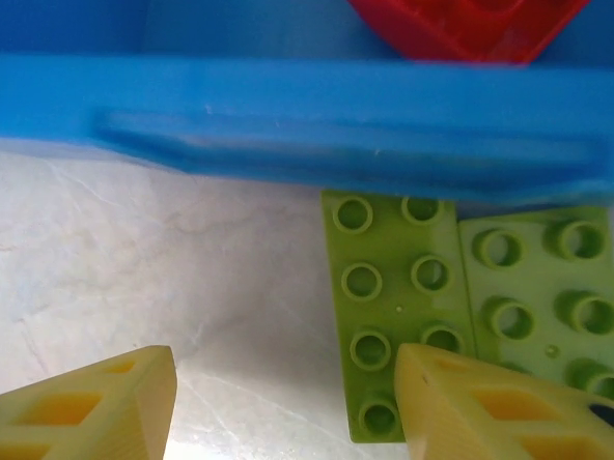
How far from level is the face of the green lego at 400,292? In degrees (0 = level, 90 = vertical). 5 deg.
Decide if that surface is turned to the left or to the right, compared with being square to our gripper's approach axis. Left.
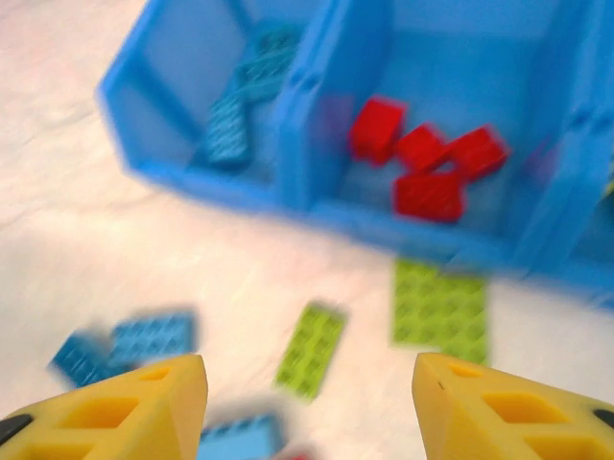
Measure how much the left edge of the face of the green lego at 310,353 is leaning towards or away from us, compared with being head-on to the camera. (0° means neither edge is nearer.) 13 deg away.
